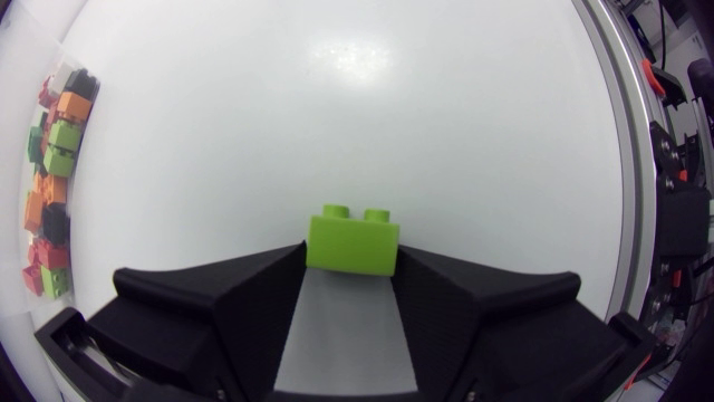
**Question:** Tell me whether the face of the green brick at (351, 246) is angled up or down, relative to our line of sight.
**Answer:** Down

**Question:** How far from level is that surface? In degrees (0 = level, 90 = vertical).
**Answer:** 9°

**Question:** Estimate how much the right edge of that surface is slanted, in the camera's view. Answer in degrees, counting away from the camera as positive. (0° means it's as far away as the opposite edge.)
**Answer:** 0

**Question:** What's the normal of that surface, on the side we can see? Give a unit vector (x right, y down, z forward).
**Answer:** x=0.02, y=0.09, z=-1.00

